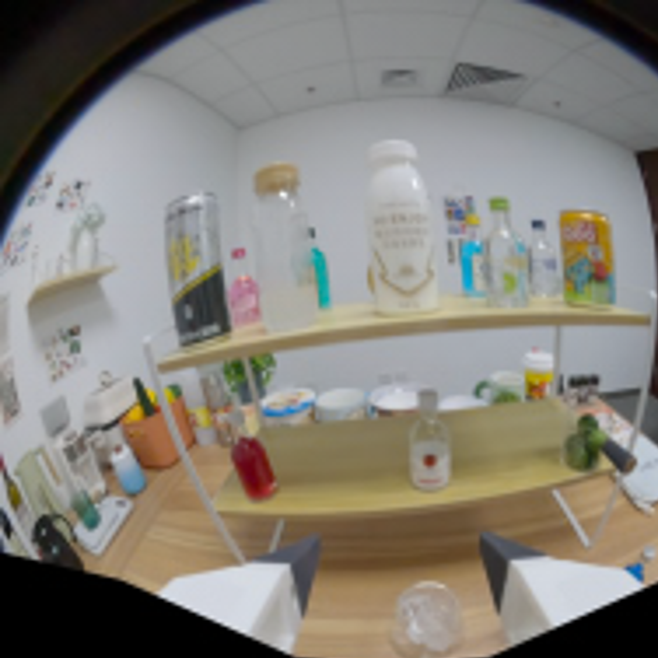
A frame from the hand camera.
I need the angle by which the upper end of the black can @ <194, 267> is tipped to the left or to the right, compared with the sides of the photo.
6° left.

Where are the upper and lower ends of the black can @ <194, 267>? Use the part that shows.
<191, 195> and <205, 340>

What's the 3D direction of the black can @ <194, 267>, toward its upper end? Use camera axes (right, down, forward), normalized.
(-0.14, -0.98, -0.17)

